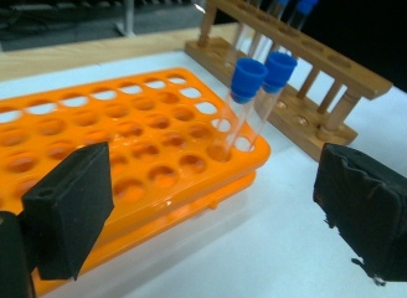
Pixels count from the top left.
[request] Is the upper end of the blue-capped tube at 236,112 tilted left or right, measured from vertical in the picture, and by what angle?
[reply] Right by 20 degrees.
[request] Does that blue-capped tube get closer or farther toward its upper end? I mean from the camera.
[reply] Closer.
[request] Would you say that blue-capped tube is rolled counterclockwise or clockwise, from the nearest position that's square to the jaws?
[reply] Clockwise.
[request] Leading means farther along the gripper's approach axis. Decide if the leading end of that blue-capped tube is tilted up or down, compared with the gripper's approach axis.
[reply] Down.
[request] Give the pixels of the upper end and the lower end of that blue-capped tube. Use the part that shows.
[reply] 255,60 and 218,160
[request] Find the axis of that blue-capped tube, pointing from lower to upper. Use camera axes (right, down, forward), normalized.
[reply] (0.17, -0.61, -0.78)
